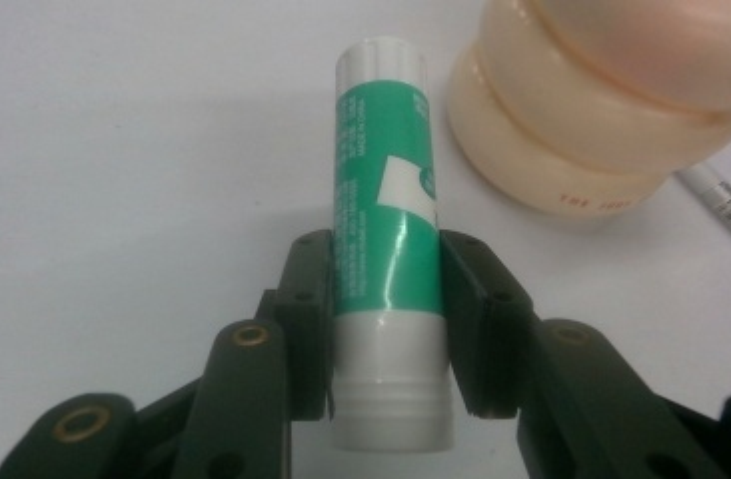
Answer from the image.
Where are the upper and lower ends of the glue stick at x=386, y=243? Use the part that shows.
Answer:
x=381, y=38 and x=390, y=450
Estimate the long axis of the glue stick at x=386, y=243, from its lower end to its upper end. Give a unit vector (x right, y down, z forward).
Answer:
(-0.01, -0.95, 0.30)
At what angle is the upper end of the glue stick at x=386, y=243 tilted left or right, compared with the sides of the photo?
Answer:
left by 1°
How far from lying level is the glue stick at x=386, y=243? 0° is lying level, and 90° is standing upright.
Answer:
9°
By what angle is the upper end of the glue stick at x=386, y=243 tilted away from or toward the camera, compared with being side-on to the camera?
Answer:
away by 21°
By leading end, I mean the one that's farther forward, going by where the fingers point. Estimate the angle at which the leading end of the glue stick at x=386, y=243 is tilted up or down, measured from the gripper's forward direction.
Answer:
up by 55°
